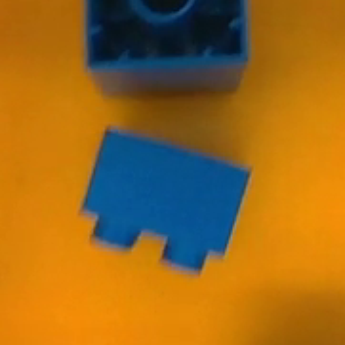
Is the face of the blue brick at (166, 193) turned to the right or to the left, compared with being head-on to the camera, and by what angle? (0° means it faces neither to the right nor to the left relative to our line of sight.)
2° left
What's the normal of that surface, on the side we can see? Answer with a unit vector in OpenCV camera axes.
[-0.03, -0.02, -1.00]
